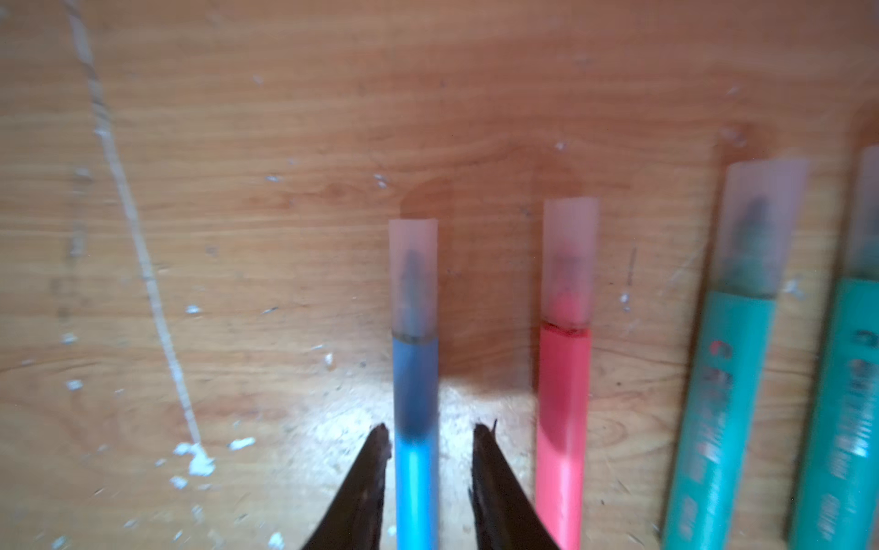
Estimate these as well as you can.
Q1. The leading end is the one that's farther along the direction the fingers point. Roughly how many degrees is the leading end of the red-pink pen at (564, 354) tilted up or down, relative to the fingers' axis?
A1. up by 71°

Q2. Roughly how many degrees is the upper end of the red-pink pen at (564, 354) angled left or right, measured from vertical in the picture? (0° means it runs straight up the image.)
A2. right by 2°

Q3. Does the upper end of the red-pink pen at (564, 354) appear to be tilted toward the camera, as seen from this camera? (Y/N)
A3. Y

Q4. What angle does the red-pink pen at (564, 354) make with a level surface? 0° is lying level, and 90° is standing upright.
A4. 1°

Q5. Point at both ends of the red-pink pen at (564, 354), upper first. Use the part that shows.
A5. (569, 198) and (557, 548)

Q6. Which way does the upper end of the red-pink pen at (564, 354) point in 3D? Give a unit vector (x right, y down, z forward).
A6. [-0.02, -0.99, -0.17]

